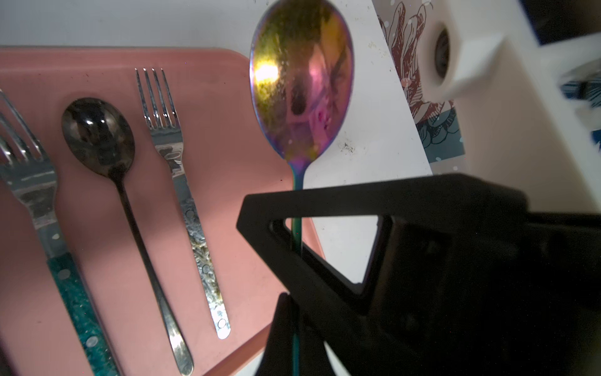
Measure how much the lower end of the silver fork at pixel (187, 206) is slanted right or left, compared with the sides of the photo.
16 degrees right
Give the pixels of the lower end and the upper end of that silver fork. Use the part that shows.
(225, 337) and (148, 68)
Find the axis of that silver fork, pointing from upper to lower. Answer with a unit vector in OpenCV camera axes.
(0.32, 0.95, -0.03)
